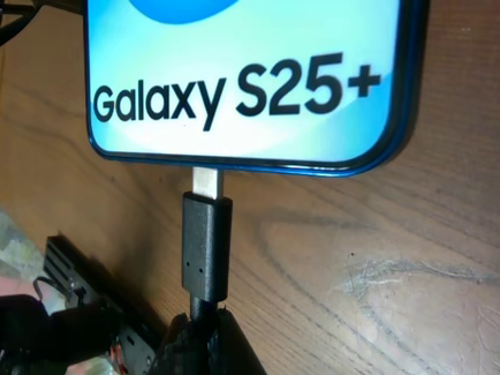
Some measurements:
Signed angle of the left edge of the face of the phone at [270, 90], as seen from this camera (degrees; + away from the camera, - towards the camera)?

23

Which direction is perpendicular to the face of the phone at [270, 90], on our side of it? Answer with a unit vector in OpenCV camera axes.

x=-0.44, y=0.13, z=-0.89

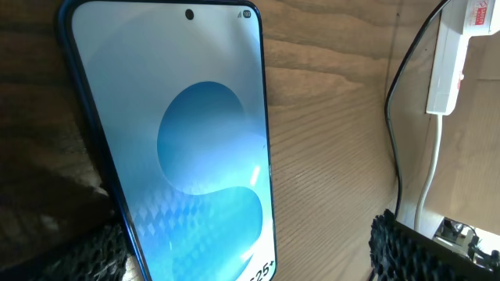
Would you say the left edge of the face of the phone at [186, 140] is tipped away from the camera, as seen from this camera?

no

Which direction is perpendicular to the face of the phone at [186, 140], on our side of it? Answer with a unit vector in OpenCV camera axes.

x=0.67, y=0.16, z=-0.72

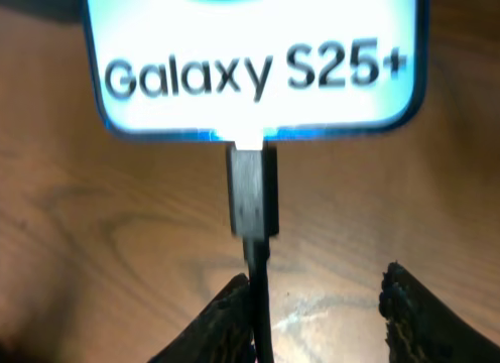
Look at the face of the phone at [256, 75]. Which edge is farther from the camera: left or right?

left

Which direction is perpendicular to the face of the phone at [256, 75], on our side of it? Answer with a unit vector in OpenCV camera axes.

x=-0.31, y=0.24, z=-0.92

